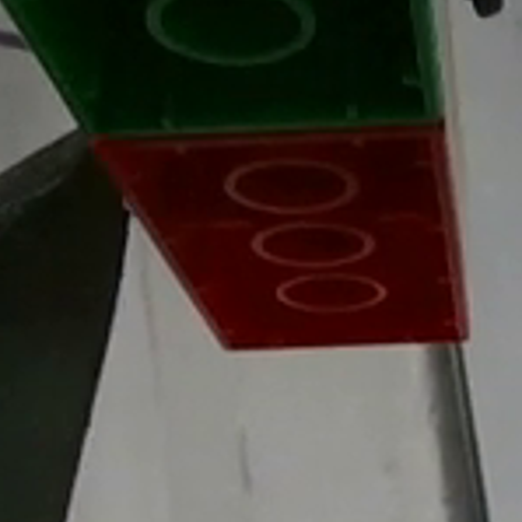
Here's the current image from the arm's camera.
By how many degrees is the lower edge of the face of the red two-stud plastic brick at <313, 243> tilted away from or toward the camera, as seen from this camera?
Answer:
69° away from the camera
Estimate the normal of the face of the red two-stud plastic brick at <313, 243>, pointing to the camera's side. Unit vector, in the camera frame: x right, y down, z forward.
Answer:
(0.00, 0.94, -0.35)
